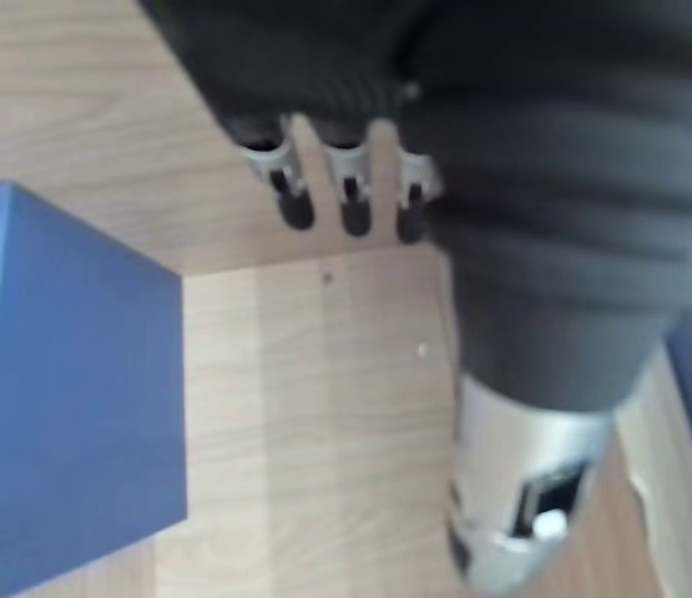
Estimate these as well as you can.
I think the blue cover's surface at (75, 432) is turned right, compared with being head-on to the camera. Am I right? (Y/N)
Y
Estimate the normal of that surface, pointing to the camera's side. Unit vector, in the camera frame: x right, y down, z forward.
(0.97, -0.15, -0.19)
